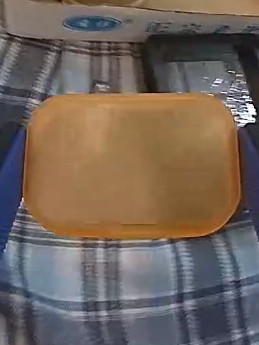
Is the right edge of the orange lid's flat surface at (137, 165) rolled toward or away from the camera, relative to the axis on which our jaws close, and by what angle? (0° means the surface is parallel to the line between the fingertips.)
away from the camera by 3 degrees
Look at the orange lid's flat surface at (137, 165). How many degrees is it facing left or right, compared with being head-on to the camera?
right by 5 degrees
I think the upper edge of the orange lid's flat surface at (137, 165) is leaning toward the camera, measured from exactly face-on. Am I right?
no
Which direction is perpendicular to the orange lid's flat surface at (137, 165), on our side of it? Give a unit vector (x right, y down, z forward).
(0.06, -0.23, -0.97)
